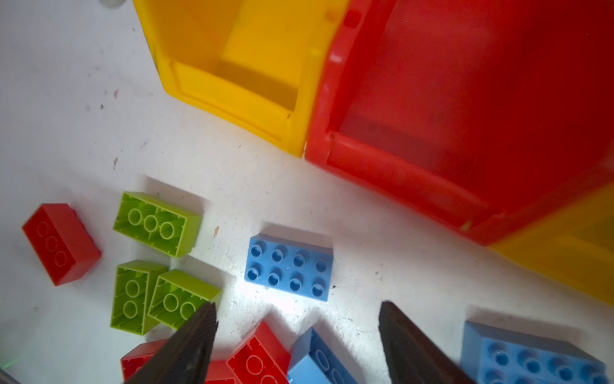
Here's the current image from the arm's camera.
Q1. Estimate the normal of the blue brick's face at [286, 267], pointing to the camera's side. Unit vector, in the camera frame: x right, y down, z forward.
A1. (-0.11, -0.06, -0.99)

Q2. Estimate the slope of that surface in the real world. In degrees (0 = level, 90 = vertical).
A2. 2°.

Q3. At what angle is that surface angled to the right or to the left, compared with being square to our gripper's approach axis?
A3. Left by 12°.

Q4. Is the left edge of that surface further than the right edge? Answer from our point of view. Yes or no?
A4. Yes.

